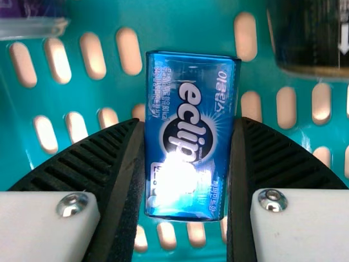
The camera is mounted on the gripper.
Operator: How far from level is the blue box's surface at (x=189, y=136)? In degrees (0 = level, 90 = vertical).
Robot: 5°.
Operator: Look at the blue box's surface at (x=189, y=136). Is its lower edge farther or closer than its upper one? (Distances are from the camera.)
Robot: Farther.
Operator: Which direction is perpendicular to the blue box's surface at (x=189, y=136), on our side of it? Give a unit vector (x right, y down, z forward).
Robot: [-0.12, 0.30, -0.95]
